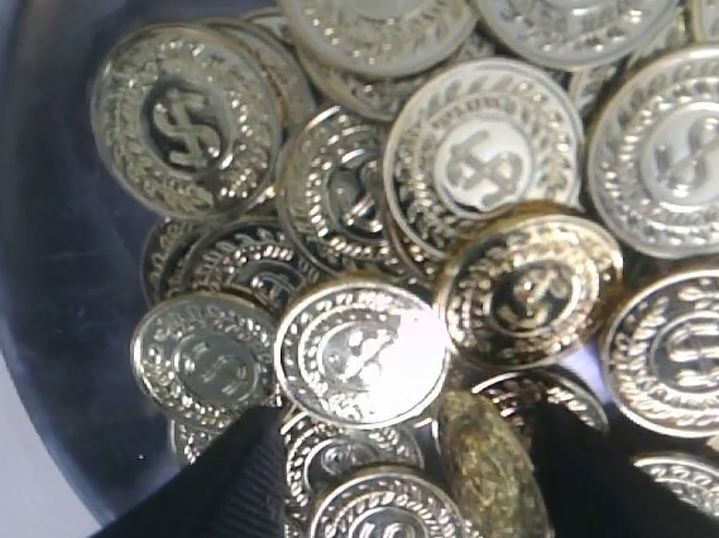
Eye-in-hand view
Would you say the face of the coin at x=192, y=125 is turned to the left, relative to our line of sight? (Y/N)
Y
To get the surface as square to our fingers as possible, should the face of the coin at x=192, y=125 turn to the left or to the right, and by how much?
turn it right by 7 degrees
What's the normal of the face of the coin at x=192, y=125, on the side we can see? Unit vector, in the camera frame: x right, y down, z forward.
(-0.17, 0.29, -0.94)
